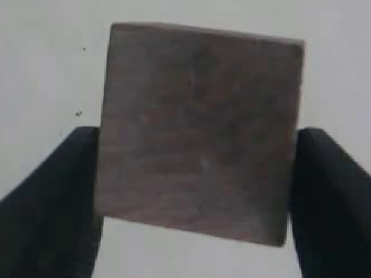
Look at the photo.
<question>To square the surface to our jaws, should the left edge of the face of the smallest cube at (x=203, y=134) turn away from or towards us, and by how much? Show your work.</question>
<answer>Normal (right, down, forward): [-0.10, 0.20, -0.97]
Line between the fingertips: [1.00, 0.02, 0.00]
Result: Turn it towards us by 6 degrees</answer>
